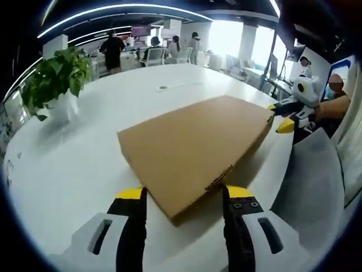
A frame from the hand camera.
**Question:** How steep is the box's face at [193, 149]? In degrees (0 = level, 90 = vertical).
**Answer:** 8°

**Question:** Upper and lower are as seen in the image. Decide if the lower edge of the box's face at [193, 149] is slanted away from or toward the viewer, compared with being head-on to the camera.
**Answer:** toward

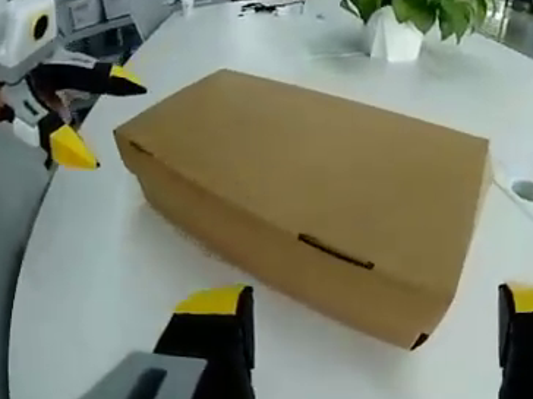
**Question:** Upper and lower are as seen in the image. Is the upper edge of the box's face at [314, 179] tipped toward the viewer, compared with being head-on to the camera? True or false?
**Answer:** false

